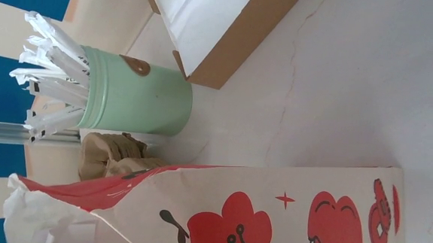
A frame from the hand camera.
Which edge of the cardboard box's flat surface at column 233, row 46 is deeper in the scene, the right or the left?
The right edge.

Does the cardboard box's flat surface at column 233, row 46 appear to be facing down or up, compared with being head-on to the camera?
Down.

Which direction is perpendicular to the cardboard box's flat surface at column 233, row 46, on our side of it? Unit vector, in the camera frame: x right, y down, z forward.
x=0.34, y=0.79, z=-0.51

